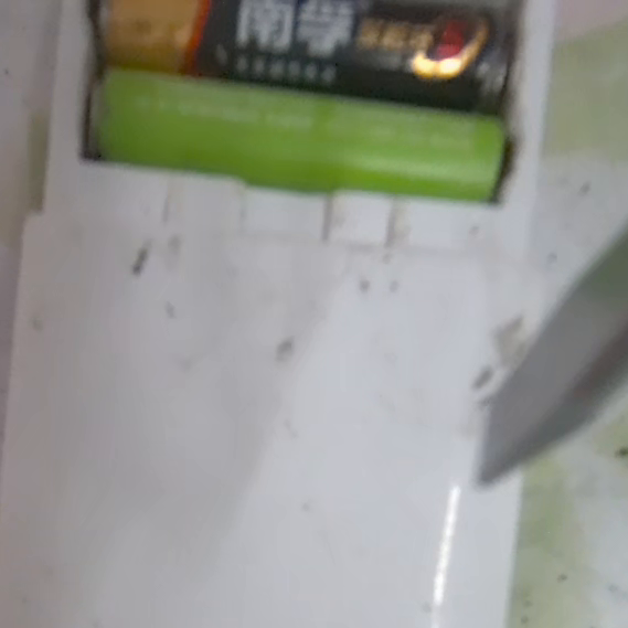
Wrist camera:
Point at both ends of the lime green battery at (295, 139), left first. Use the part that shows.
(92, 115) and (503, 164)
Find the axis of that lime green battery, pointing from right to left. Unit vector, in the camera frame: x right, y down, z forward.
x=-0.99, y=-0.14, z=-0.03
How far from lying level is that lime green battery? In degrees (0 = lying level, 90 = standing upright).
10 degrees.
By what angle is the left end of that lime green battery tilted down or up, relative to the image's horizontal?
Up by 7 degrees.
